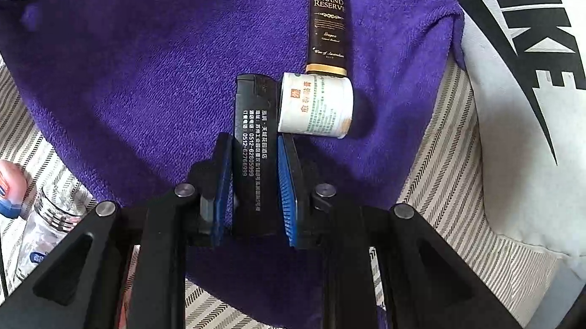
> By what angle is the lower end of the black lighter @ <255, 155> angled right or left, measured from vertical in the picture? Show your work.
Ends: lower <258, 236>; upper <252, 73>
Result: 2 degrees right
